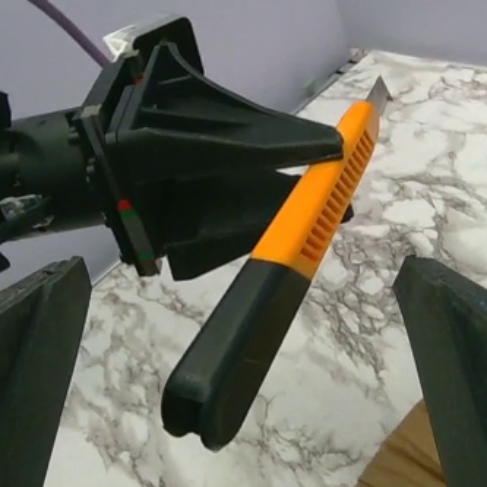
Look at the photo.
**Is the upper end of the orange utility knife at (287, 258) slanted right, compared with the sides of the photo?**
Yes.

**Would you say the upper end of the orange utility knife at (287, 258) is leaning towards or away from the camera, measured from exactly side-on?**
Away from the camera.

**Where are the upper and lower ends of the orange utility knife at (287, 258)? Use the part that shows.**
(388, 83) and (182, 440)

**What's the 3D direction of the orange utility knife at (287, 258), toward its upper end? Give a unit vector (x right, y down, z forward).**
(0.45, -0.69, 0.57)

